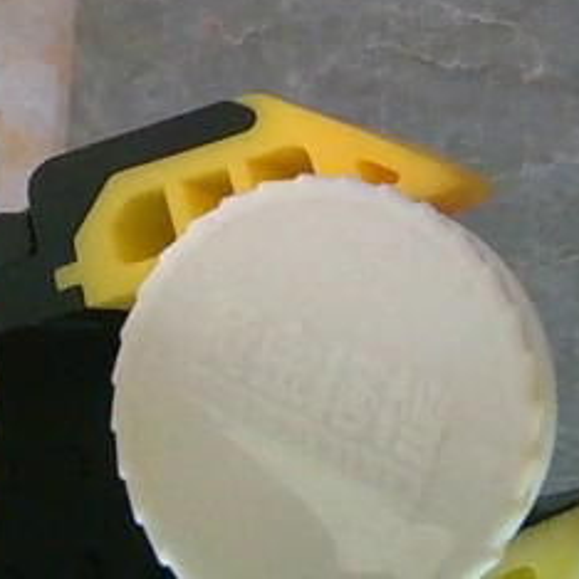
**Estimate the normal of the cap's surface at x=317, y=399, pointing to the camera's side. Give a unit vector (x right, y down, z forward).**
[-0.22, -0.01, -0.98]

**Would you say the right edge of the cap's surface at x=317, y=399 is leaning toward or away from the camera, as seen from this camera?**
Toward

